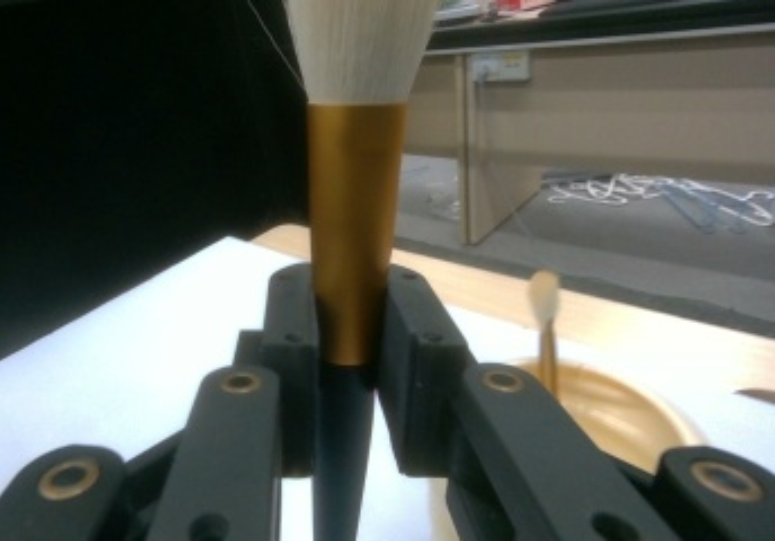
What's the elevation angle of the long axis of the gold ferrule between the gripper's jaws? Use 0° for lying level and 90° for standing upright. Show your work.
Ends: upper (359, 104); lower (349, 364)
Axis, lower to upper (right, down, forward): (0.07, -0.91, -0.42)
Up: (-0.04, -0.85, -0.53)
Result: 80°
